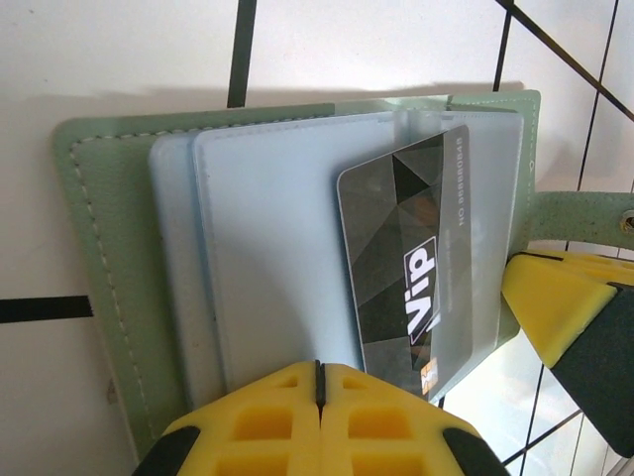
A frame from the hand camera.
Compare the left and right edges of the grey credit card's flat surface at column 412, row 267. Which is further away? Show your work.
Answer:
Normal (right, down, forward): x=0.64, y=0.18, z=-0.75
Result: Right
